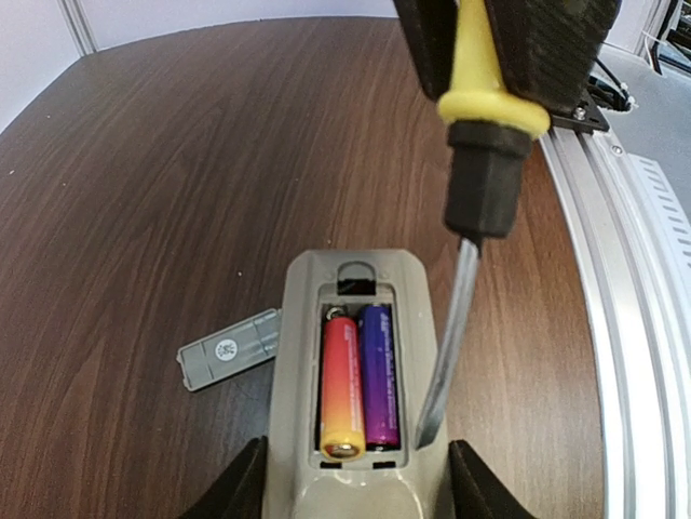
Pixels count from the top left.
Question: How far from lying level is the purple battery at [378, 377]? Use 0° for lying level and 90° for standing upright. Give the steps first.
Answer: Ends: lower [382, 449]; upper [375, 305]
Axis, upper to lower (right, down, forward): [-0.01, 0.71, -0.70]
Up: [-0.05, -0.57, -0.82]
Result: 10 deg

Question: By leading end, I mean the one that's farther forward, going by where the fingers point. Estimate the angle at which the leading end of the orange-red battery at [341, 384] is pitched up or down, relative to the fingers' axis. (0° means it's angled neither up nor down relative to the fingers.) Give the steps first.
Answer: Ends: upper [340, 307]; lower [343, 461]
Axis, lower to upper (right, down, forward): [-0.01, -0.63, 0.77]
Fingers: [0.03, -0.38, 0.92]
Result: up by 17 deg

